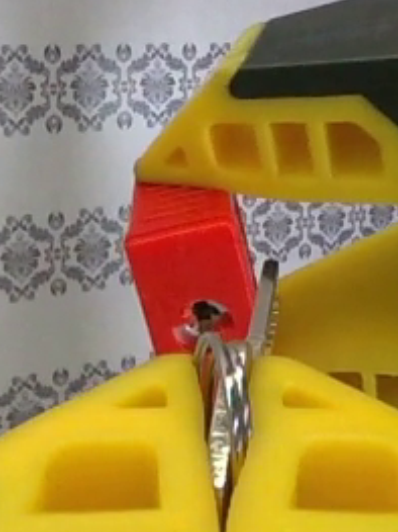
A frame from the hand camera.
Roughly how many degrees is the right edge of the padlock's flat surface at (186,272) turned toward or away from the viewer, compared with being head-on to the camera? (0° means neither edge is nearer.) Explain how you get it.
Normal (right, down, forward): x=-0.05, y=0.46, z=-0.89
Result: Toward by 4 degrees
